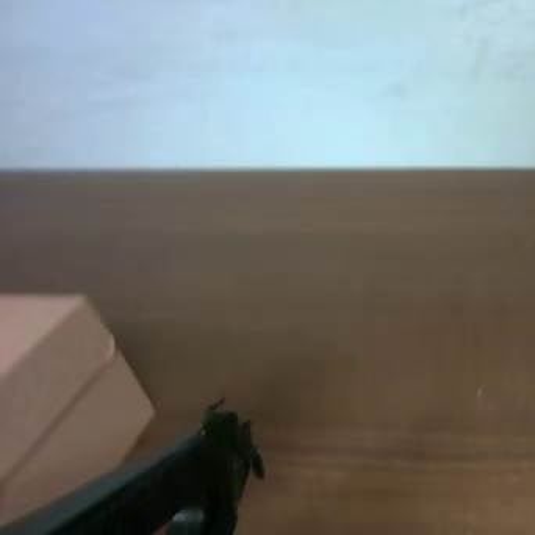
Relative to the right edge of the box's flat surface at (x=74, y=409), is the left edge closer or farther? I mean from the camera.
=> Closer.
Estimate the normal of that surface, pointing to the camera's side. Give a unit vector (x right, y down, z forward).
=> (0.92, 0.04, -0.38)
